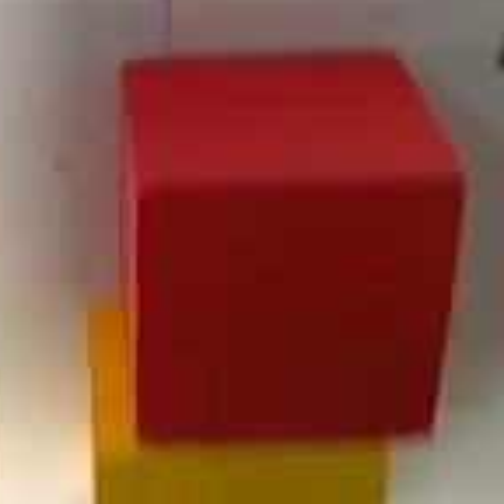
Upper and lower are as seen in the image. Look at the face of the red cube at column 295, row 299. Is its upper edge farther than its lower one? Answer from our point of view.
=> no
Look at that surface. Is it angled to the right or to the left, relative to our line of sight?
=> right
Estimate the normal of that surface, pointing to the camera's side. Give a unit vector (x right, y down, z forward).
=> x=0.15, y=0.46, z=-0.88
